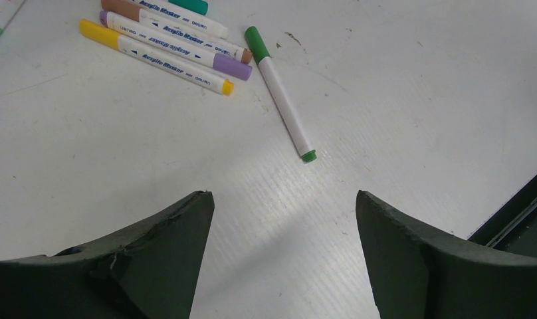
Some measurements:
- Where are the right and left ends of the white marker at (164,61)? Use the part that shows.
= (232,90) and (79,24)
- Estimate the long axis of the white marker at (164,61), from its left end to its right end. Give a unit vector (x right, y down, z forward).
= [0.92, 0.39, 0.02]
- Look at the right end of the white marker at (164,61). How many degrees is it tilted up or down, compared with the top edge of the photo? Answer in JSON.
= {"direction": "down", "degrees": 23}
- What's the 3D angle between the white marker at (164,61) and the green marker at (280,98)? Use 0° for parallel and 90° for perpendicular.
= 44 degrees
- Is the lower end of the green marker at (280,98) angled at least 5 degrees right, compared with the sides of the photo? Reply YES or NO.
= YES
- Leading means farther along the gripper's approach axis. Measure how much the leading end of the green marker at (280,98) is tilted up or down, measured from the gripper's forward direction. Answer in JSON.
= {"direction": "up", "degrees": 34}
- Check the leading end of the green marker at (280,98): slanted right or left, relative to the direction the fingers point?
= left
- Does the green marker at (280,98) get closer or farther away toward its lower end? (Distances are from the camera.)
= closer
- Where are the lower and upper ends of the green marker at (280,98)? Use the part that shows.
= (310,162) and (248,27)
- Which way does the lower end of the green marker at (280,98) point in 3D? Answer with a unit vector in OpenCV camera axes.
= [0.40, 0.91, -0.12]
